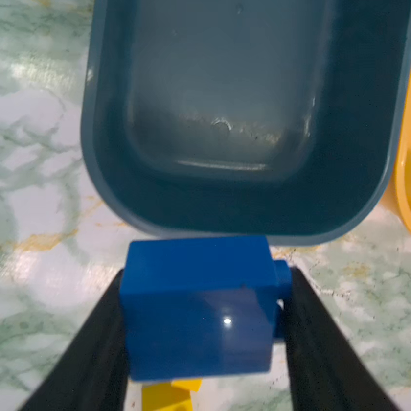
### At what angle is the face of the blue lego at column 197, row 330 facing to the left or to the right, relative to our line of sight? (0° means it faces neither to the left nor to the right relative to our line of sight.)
to the right by 5°

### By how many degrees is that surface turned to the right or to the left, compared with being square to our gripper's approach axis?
to the right by 4°

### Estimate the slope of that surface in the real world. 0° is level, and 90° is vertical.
14°

